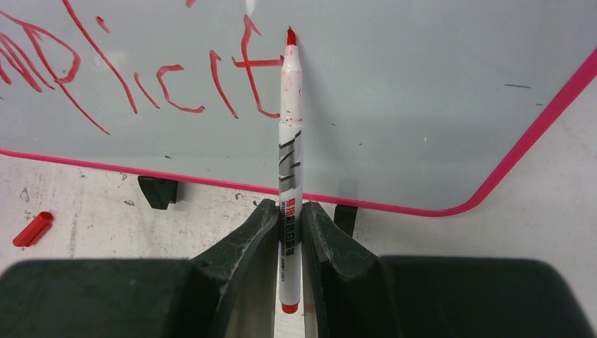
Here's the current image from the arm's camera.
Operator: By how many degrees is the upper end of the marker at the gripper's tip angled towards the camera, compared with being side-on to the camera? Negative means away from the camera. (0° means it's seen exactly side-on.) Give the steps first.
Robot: Ends: upper (291, 27); lower (290, 313)
Axis, lower to upper (right, down, forward): x=0.01, y=-0.96, z=-0.26
Result: 19
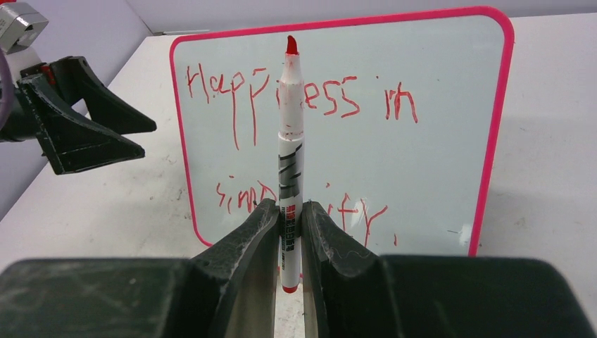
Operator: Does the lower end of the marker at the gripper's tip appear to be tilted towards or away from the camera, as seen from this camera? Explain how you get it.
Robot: Ends: lower (290, 292); upper (292, 36)
Axis, upper to lower (right, down, forward): x=-0.01, y=0.90, z=0.43
Result: away from the camera
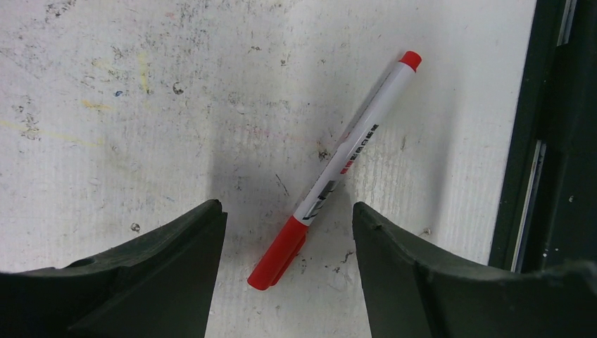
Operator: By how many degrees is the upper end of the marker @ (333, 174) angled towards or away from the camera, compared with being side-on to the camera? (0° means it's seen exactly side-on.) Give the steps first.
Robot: Ends: upper (415, 52); lower (256, 289)
Axis, lower to upper (right, down, forward): x=0.55, y=-0.83, z=-0.10
Result: 3° towards the camera
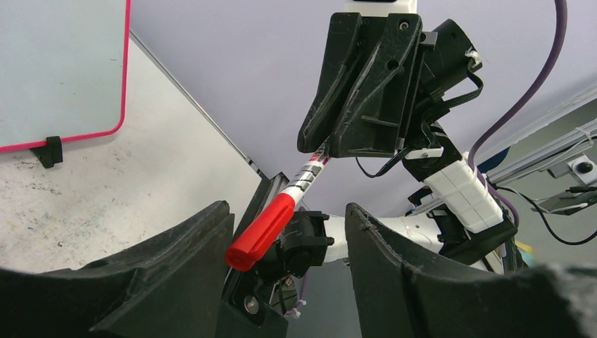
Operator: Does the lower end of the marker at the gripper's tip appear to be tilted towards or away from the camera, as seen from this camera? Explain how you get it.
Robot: Ends: lower (234, 270); upper (329, 145)
Axis, upper to lower (right, down, forward): x=-0.40, y=0.49, z=-0.77
Result: towards the camera
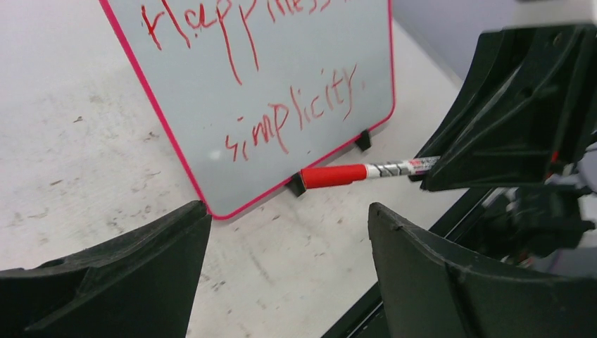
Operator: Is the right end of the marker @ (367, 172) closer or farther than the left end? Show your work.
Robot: Ends: right (440, 163); left (301, 179)
Axis, left to right (right, down, forward): x=0.95, y=-0.10, z=0.29
Result: farther
